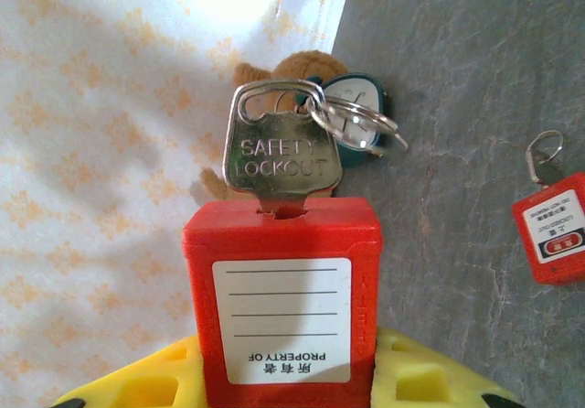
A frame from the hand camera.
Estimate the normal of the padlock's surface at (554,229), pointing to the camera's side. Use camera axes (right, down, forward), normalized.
x=-0.93, y=-0.14, z=-0.34
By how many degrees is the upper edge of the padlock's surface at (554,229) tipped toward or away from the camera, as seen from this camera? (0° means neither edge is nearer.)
away by 8°
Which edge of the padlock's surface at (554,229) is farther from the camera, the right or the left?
left
